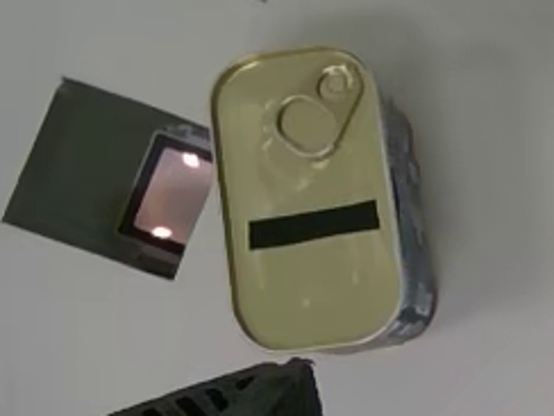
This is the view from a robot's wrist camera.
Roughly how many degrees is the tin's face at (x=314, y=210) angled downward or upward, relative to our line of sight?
13° up
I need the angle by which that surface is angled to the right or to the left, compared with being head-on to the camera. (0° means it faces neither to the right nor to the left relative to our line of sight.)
22° left
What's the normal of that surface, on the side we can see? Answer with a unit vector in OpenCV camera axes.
[-0.41, -0.21, -0.89]
